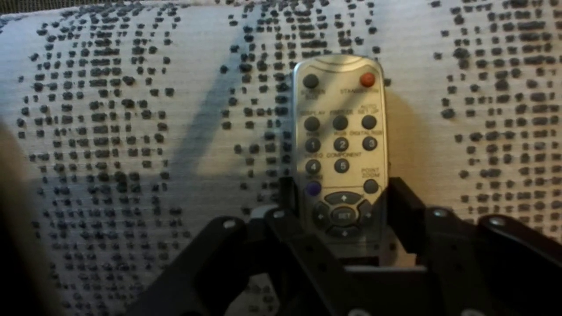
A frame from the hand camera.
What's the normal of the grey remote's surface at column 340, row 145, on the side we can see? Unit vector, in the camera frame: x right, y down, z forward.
[-0.01, -0.01, -1.00]
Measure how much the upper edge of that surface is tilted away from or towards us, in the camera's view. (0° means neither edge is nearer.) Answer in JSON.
{"direction": "away", "degrees": 3}
